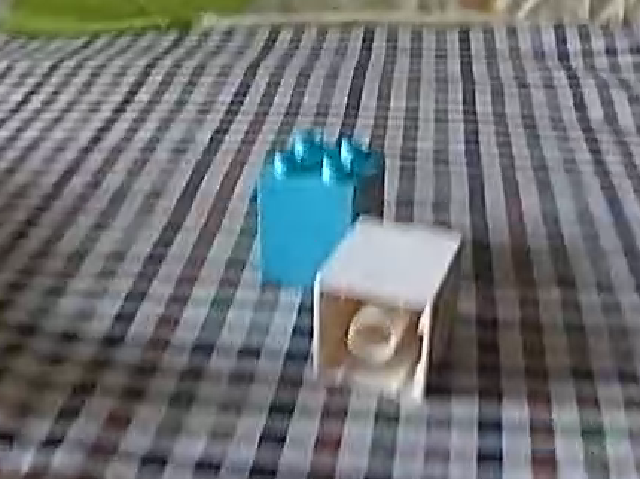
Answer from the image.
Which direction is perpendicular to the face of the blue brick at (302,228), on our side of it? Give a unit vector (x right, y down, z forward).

x=-0.38, y=0.39, z=-0.84

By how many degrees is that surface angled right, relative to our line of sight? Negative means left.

-25

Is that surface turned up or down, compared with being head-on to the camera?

down

